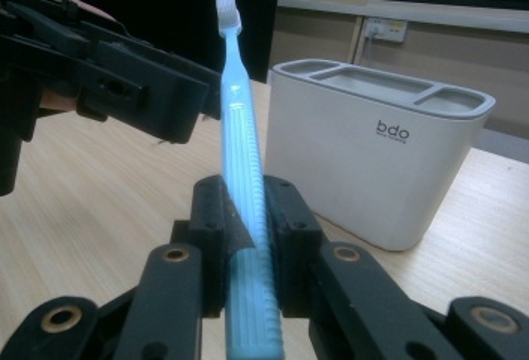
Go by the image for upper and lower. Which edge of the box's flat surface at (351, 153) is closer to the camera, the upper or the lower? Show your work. Normal (right, down, forward): (-0.66, 0.39, -0.65)
Result: the upper edge
